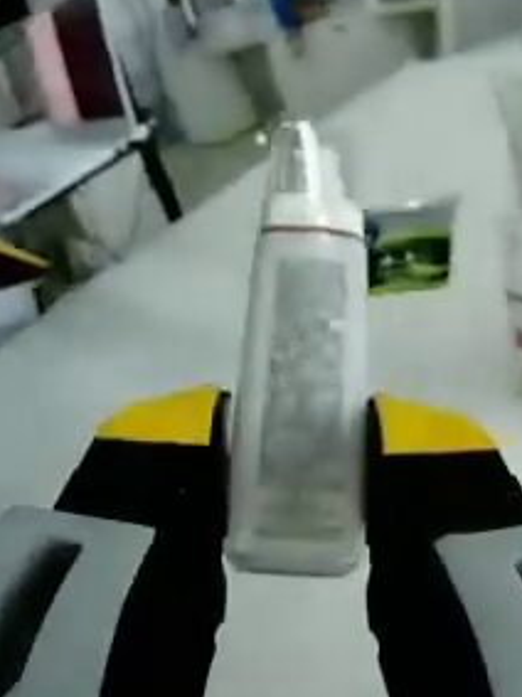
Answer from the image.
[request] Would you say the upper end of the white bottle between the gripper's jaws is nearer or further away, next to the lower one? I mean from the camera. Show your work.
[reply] Ends: upper x=316, y=124; lower x=287, y=572
Axis, lower to upper (right, down, forward): (0.10, -0.90, 0.42)
Result: further away
